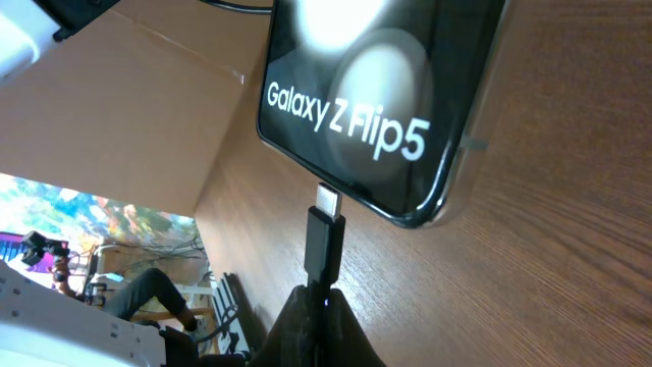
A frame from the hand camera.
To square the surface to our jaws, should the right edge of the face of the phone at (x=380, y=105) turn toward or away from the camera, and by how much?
turn it away from the camera by 52°
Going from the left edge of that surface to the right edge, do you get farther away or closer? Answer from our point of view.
closer
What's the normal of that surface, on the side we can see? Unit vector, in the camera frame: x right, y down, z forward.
[-0.78, -0.02, -0.62]
